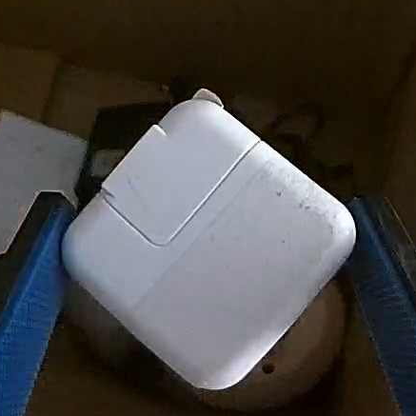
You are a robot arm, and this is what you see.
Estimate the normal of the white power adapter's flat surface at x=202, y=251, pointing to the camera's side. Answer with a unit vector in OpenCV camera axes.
(-0.11, -0.07, -0.99)
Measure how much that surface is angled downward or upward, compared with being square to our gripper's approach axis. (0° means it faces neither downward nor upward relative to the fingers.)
upward by 34 degrees
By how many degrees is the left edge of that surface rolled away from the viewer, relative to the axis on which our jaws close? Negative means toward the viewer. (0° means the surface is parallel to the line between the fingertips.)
6
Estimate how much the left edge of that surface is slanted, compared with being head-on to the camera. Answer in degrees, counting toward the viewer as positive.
-7
